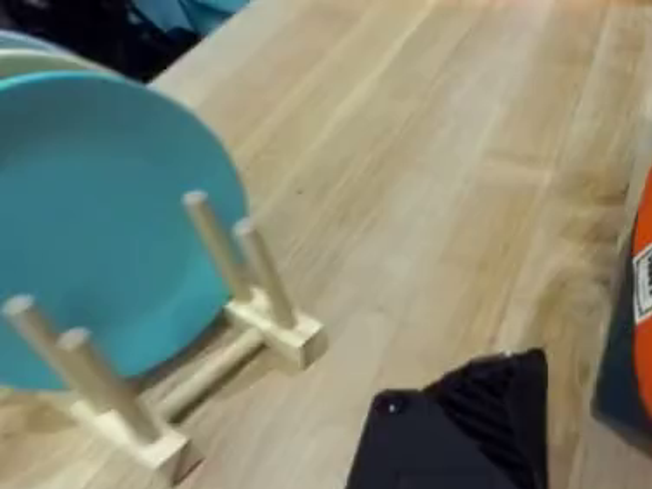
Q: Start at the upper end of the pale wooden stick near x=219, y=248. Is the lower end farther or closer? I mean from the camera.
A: farther
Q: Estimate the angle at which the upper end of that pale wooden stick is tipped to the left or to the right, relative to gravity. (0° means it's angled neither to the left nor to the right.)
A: to the left by 3 degrees
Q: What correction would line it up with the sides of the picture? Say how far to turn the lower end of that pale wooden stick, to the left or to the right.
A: turn it to the left by 27 degrees
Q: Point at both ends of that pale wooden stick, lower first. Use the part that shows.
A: x=246, y=301 and x=190, y=192
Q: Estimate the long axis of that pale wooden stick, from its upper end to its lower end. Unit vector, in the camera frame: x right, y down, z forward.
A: x=0.22, y=0.73, z=0.64
